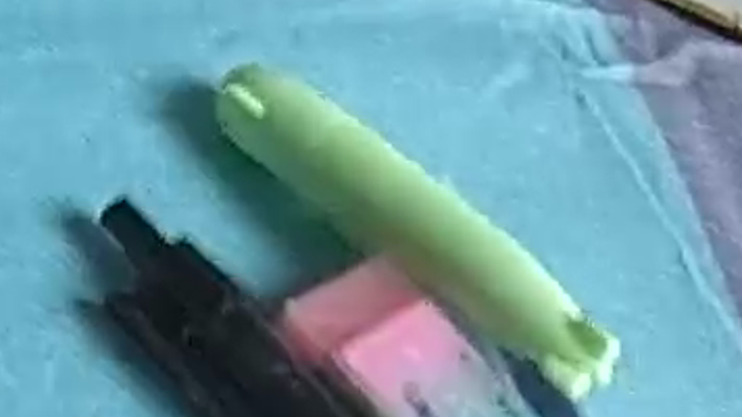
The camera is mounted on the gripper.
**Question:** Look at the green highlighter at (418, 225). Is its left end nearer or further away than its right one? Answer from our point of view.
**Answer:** Further away

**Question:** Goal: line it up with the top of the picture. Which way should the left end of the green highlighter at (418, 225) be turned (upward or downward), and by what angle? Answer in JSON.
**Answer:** {"turn": "down", "degrees": 39}

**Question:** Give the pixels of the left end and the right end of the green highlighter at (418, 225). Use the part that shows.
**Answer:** (225, 78) and (603, 384)

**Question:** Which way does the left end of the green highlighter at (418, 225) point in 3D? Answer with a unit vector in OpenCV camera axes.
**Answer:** [-0.74, -0.59, 0.34]

